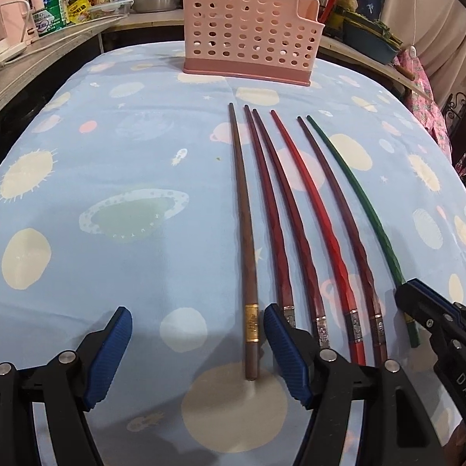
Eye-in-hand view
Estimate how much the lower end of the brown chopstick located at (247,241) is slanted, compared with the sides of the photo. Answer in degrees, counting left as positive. -5
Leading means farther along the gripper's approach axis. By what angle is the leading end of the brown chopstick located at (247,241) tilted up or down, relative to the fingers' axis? 48 deg up
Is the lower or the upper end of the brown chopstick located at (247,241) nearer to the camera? Lower
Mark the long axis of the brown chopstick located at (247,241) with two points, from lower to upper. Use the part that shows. (252,380) and (230,103)
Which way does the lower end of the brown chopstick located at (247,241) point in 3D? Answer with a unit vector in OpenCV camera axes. x=0.05, y=0.87, z=-0.50
